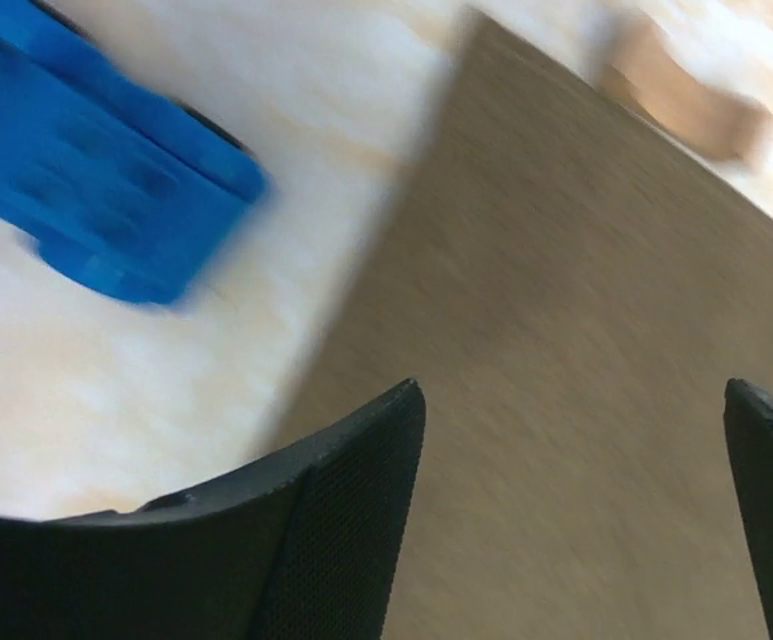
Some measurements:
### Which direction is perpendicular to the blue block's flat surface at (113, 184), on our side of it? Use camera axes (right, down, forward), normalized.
(0.22, 0.32, -0.92)

